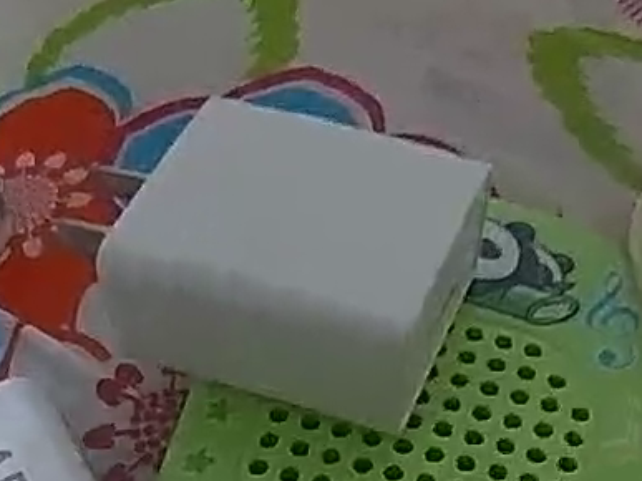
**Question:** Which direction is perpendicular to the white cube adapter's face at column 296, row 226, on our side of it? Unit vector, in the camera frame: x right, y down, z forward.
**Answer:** [-0.01, -0.66, -0.75]

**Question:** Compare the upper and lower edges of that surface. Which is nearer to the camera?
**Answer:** Lower

